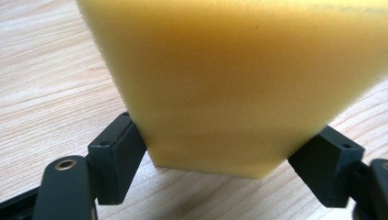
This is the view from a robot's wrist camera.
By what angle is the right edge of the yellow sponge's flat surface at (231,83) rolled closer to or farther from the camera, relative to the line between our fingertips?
6° closer to the camera.
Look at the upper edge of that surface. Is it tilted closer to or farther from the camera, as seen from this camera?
Closer to the camera.
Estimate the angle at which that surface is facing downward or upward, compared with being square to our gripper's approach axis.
38° downward.
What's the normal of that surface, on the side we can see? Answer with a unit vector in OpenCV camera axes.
x=-0.10, y=0.82, z=-0.56
